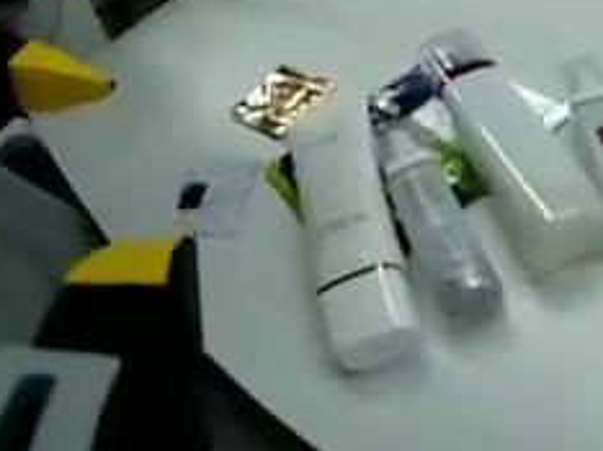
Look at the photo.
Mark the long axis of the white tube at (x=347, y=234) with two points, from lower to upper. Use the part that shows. (x=383, y=367) and (x=320, y=98)
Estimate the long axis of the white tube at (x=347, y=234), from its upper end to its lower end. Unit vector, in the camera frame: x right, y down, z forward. x=0.07, y=0.70, z=-0.71
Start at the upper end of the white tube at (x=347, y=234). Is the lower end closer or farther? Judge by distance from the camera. closer
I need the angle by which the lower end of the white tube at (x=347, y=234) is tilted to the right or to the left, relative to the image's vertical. 13 degrees to the right
